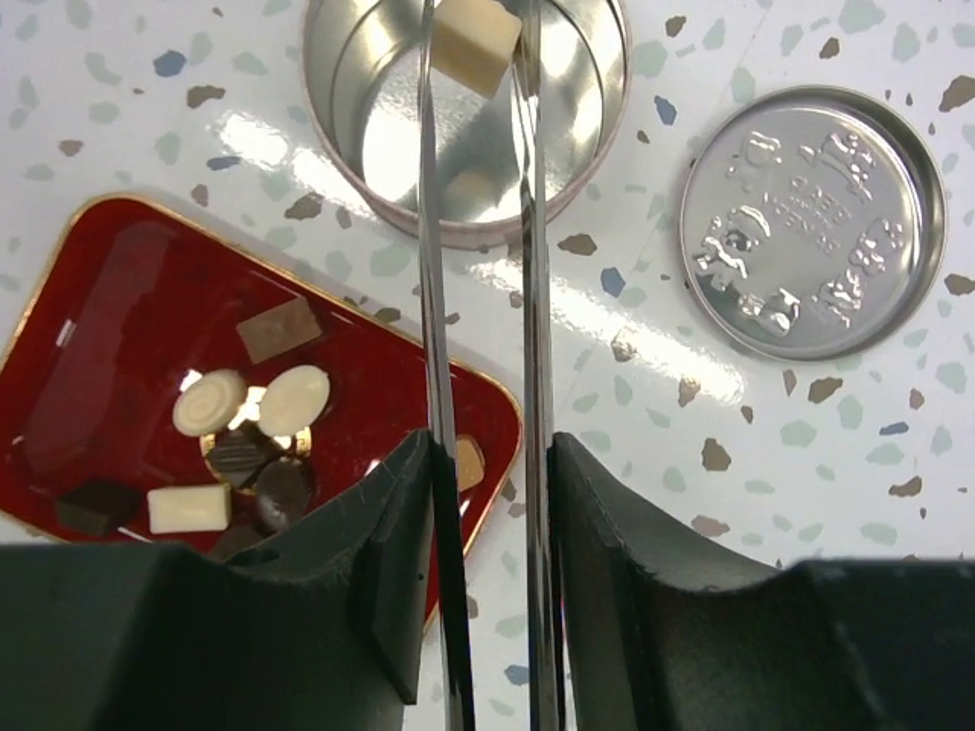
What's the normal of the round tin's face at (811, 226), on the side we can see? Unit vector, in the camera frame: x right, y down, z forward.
(0.02, 0.04, -1.00)

